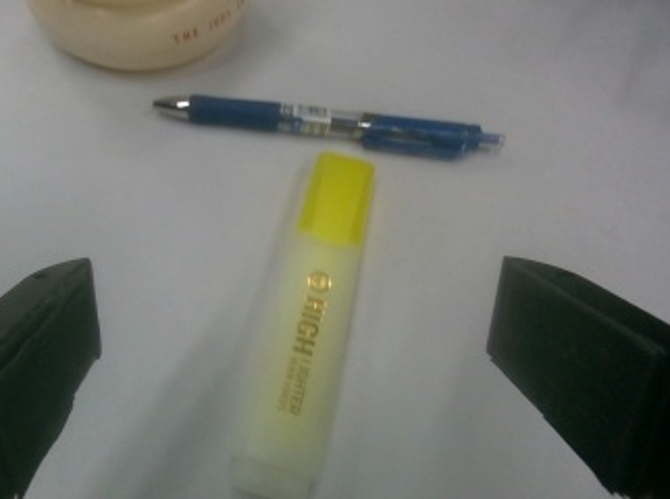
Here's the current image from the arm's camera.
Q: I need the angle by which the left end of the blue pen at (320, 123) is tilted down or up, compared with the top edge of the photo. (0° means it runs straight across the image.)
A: Up by 7°
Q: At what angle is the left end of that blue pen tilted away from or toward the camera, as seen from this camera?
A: Toward by 7°
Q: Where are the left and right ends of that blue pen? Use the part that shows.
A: (152, 102) and (501, 147)
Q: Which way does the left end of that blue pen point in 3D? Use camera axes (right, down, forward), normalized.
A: [-0.98, -0.13, -0.18]
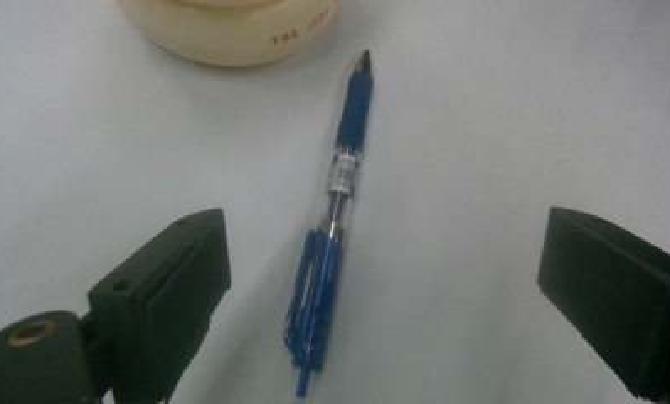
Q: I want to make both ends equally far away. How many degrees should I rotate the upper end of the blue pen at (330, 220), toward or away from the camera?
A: Turn it toward the camera by 19°
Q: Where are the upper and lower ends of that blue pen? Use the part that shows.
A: (370, 51) and (289, 400)
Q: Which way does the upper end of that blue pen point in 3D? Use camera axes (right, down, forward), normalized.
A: [0.21, -0.93, 0.31]
